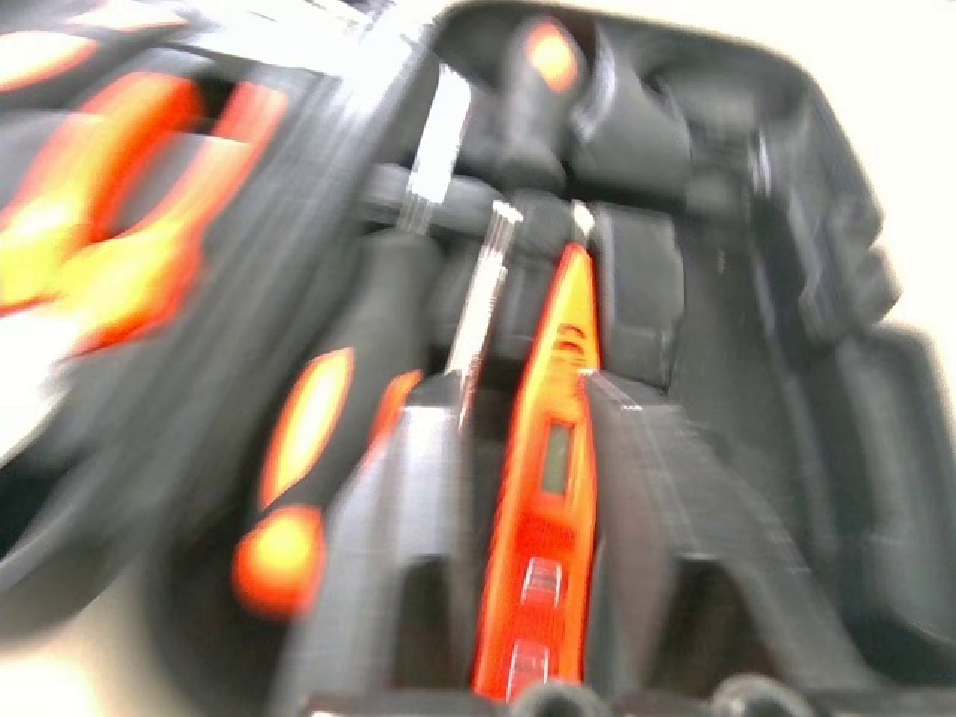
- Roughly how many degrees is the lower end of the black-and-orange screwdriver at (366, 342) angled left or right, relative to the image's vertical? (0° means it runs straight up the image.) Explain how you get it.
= Ends: lower (255, 612); upper (474, 82)
Result: left by 22 deg
